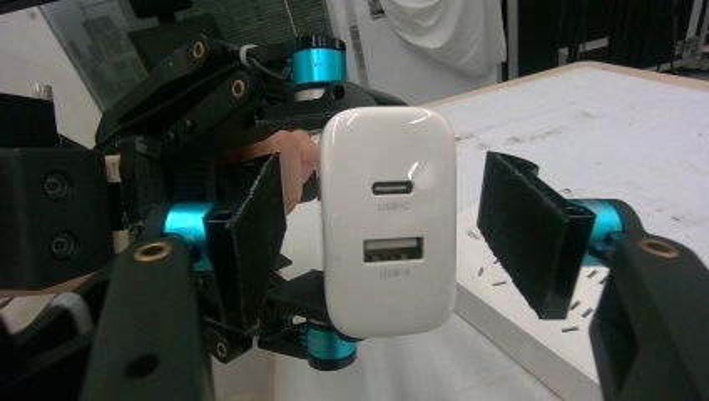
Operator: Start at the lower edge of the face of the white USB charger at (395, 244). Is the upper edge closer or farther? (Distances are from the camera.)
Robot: closer
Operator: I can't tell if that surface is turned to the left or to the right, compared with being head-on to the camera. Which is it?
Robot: right
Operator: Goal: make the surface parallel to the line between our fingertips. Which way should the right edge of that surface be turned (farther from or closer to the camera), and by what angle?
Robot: turn it 7° closer to the camera
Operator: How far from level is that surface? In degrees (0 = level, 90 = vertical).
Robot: 73°
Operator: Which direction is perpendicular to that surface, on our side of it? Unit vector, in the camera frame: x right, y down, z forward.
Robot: x=0.14, y=0.18, z=-0.97
